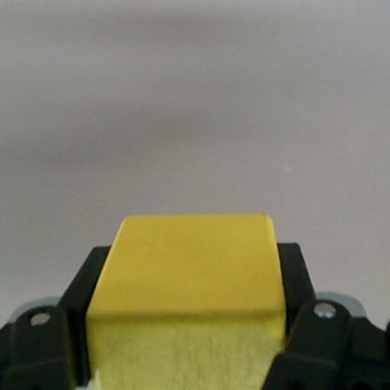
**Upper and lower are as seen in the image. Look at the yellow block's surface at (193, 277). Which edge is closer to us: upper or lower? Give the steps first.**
Normal (right, down, forward): [-0.07, -0.85, -0.52]
Result: Lower.

